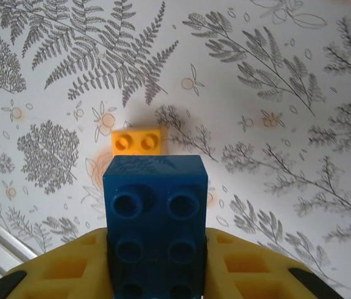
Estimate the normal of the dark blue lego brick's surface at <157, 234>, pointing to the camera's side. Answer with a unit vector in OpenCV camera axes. x=0.01, y=0.15, z=-0.99
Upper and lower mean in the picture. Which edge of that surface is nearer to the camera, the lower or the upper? the upper edge
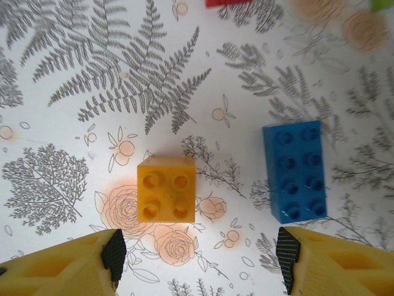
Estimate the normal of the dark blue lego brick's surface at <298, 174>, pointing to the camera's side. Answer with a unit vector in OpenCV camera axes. x=0.00, y=0.08, z=-1.00
